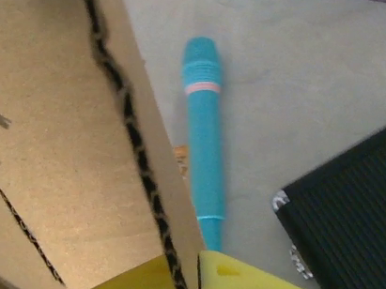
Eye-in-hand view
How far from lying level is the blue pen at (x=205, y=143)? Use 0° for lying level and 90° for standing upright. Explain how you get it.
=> Ends: lower (x=212, y=250); upper (x=198, y=37)
Axis, upper to lower (right, down, forward): x=0.05, y=0.94, z=-0.33
Up: x=-0.34, y=-0.38, z=-0.86
Result: 5°
